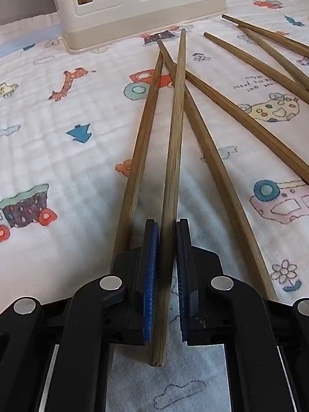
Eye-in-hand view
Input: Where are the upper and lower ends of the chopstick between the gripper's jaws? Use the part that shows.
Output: (183, 29) and (157, 366)
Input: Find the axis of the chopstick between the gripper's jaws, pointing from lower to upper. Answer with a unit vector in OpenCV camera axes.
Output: (0.10, -0.87, 0.48)
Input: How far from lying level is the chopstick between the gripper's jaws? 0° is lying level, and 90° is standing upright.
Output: 0 degrees
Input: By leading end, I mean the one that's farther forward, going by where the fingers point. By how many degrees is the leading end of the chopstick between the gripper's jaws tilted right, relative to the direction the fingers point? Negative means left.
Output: 5
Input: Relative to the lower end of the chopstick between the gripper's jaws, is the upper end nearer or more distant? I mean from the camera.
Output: More distant
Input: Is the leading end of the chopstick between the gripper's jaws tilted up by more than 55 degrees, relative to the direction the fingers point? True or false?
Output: False
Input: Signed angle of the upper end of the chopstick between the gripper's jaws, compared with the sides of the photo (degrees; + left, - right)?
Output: -4
